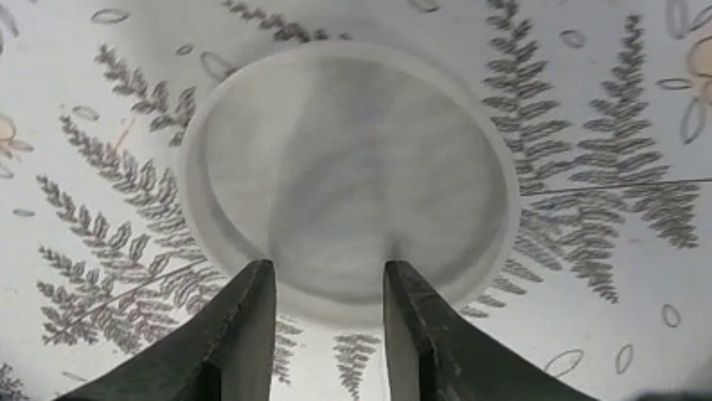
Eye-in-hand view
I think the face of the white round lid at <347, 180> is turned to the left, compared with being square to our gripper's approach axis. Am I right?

Yes

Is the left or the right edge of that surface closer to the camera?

The right edge

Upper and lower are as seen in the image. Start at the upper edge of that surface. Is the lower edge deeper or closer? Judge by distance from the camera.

Deeper

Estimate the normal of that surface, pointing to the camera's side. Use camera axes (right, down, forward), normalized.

[-0.15, 0.55, -0.82]

